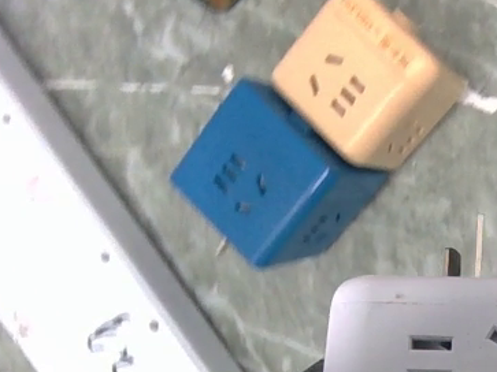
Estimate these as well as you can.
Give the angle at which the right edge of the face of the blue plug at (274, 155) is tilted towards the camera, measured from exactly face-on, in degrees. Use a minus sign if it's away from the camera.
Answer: 32
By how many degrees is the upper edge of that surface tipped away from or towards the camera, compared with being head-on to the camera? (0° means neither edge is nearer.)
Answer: away from the camera by 3 degrees
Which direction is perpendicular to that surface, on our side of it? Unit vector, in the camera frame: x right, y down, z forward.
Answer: [-0.57, 0.01, -0.82]
